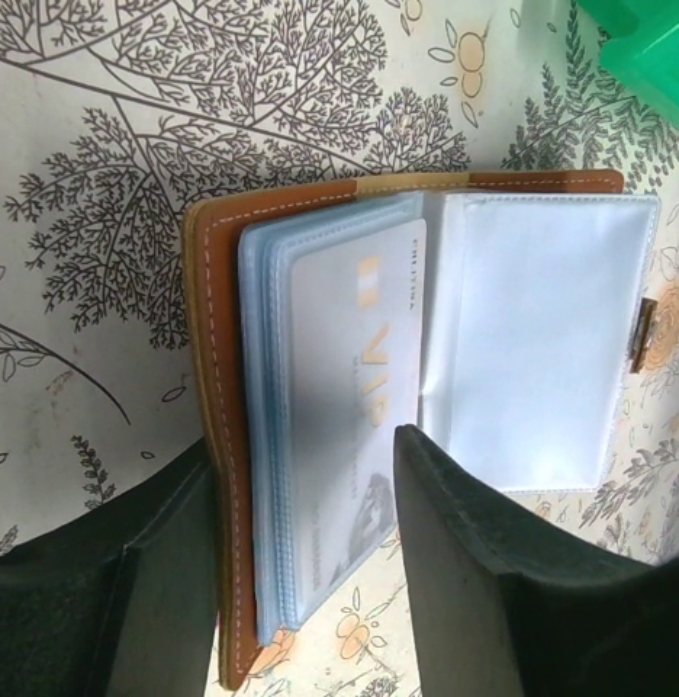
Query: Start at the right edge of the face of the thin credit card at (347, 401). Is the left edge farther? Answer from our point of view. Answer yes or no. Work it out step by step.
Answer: Normal (right, down, forward): x=0.84, y=0.19, z=-0.52
Result: no
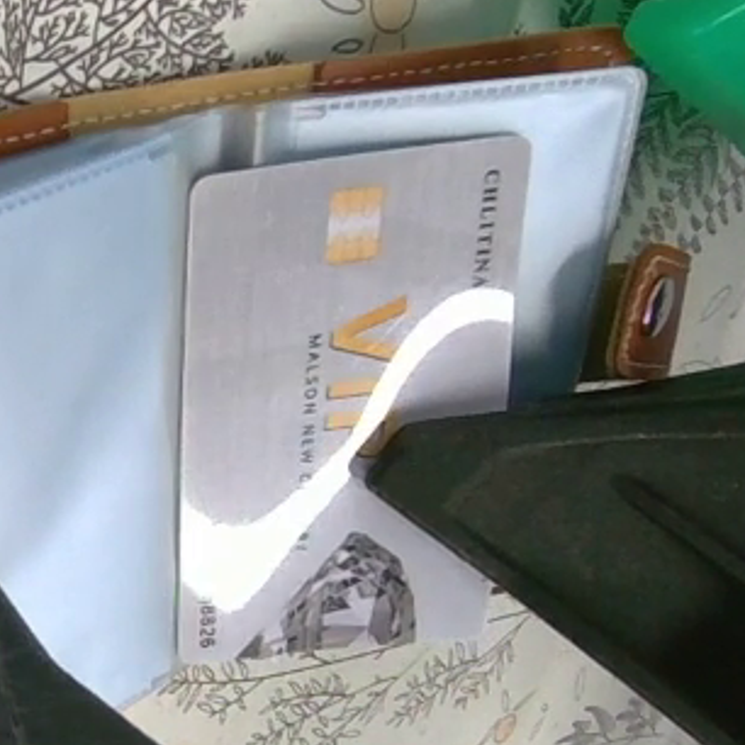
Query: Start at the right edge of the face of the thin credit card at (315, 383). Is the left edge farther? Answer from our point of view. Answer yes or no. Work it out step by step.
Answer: Normal (right, down, forward): x=0.55, y=0.35, z=-0.76
Result: no
